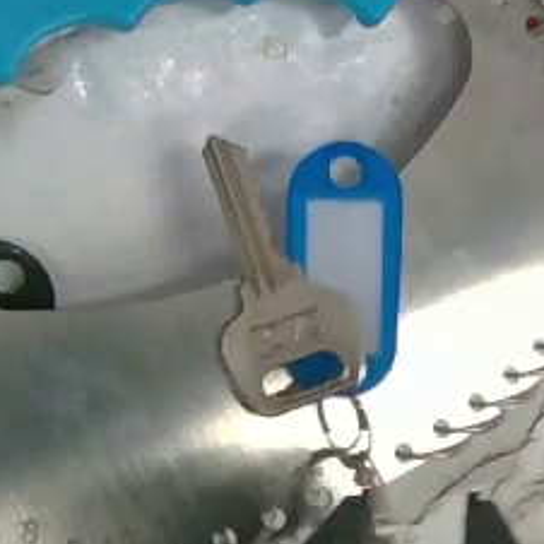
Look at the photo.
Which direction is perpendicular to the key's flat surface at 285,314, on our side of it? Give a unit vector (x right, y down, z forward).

[0.00, 0.08, -1.00]

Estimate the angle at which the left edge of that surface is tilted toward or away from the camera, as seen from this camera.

1 degree toward.

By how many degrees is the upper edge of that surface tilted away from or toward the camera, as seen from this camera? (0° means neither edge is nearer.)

7 degrees toward.

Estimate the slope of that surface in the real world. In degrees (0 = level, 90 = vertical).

16 degrees.

